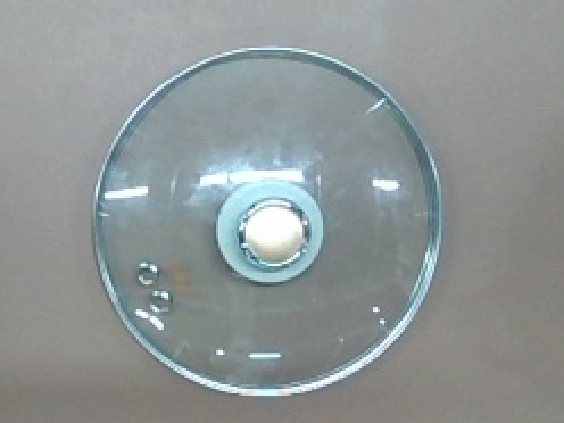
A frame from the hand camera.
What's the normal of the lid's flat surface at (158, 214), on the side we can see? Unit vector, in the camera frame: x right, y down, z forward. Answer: x=0.13, y=0.05, z=-0.99
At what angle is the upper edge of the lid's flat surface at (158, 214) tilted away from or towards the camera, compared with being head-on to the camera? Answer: Towards by 3°
